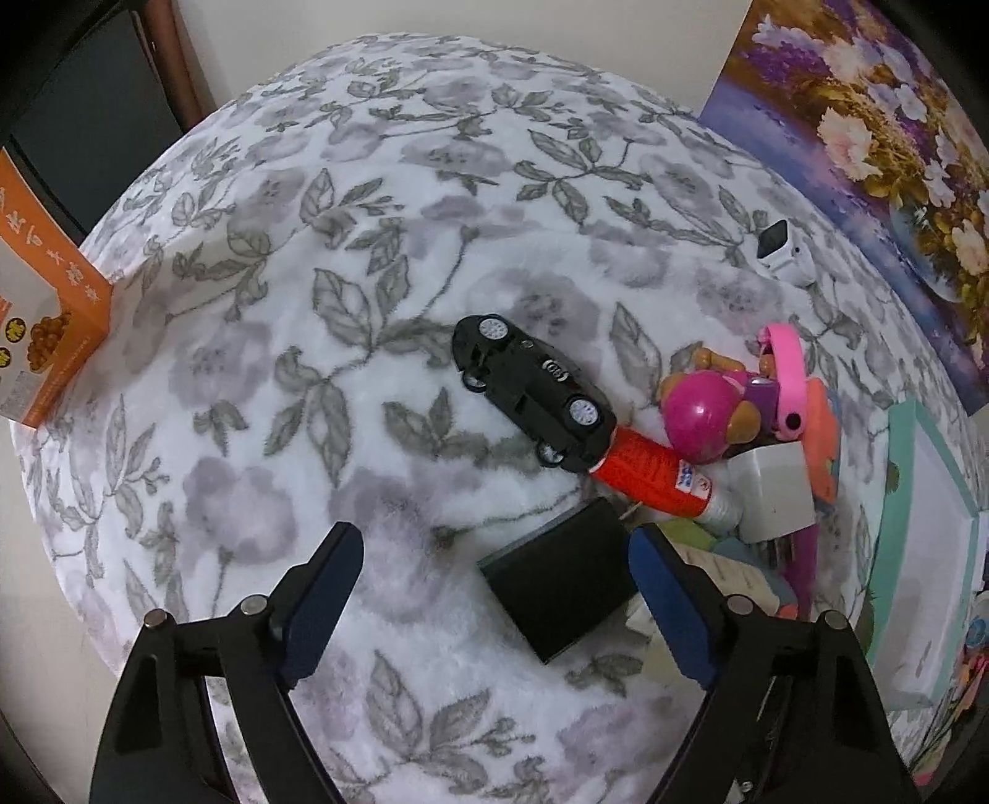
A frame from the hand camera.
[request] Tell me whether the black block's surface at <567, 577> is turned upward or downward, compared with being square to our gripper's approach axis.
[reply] upward
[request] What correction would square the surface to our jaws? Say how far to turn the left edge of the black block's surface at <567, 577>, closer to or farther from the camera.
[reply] turn it 7° farther from the camera
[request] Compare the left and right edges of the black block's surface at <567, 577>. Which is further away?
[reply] the right edge
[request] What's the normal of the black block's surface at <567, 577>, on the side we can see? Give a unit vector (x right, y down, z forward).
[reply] [0.13, -0.37, -0.92]
